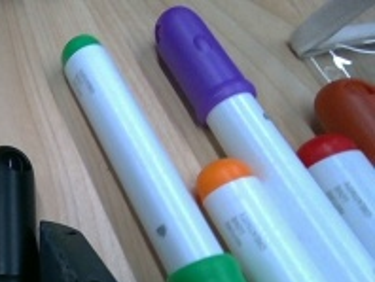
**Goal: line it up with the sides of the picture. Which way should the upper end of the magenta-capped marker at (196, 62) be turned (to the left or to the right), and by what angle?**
Turn it 34° to the right.

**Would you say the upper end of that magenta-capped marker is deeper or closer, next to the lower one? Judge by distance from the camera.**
Deeper.

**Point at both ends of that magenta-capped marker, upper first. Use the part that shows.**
(163, 13) and (228, 111)

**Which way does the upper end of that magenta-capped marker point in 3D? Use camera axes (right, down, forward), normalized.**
[-0.43, -0.78, 0.45]

